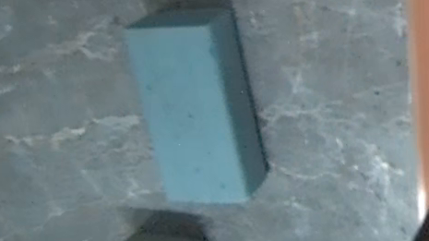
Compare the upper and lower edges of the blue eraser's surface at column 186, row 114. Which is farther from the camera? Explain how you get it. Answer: Normal (right, down, forward): x=-0.57, y=0.49, z=-0.66
Result: lower
